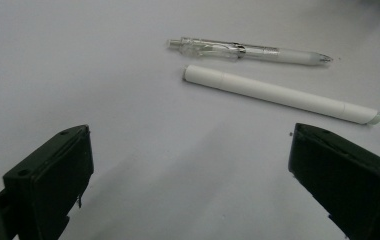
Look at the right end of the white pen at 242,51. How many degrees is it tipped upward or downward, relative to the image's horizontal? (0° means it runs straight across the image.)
down by 5°
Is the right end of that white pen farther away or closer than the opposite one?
farther away
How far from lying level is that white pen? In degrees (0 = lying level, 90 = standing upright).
1°
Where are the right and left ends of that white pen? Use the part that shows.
332,59 and 167,44
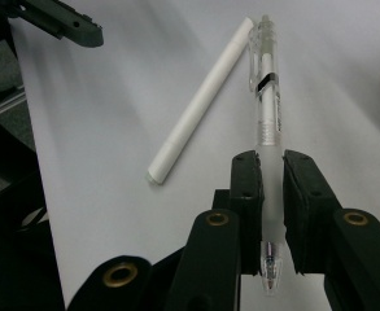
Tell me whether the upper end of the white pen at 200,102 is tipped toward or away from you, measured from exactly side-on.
away
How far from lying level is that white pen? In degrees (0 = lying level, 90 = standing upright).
0°
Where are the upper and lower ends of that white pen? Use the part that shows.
252,20 and 150,181
